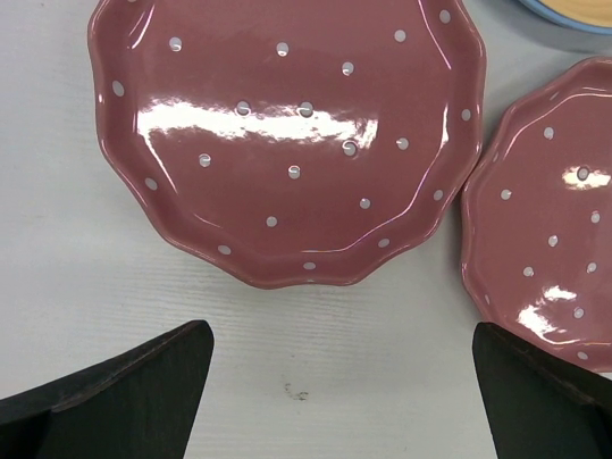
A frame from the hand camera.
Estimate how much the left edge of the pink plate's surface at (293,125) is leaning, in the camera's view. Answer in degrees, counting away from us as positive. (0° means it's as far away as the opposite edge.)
-2
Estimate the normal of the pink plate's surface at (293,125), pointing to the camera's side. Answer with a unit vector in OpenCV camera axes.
(0.06, 0.12, -0.99)
